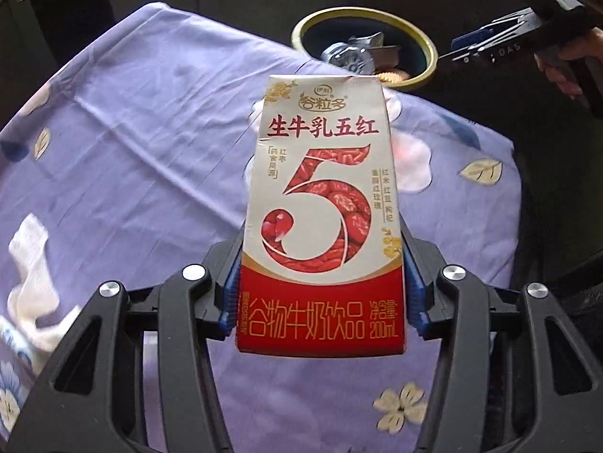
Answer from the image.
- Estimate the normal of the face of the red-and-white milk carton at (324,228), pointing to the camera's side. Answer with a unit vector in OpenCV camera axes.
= [-0.10, -0.32, -0.94]
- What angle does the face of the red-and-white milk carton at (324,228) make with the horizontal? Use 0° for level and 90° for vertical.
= 6 degrees
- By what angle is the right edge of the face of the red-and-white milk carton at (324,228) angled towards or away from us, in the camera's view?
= 2 degrees towards
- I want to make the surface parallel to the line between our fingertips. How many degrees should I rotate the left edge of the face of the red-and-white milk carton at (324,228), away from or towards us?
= Turn it 3 degrees towards us
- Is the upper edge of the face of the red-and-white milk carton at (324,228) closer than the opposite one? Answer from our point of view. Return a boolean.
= False
